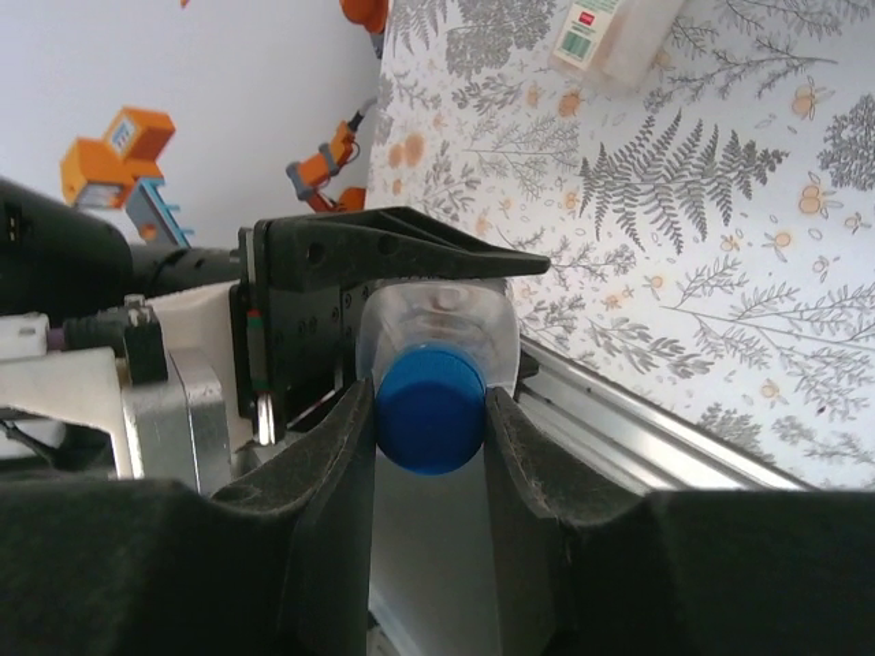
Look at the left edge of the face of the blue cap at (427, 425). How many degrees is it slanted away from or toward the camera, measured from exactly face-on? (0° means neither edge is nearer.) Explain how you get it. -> Normal (right, down, forward): [-0.03, 0.27, -0.96]
Result: 3 degrees away from the camera.
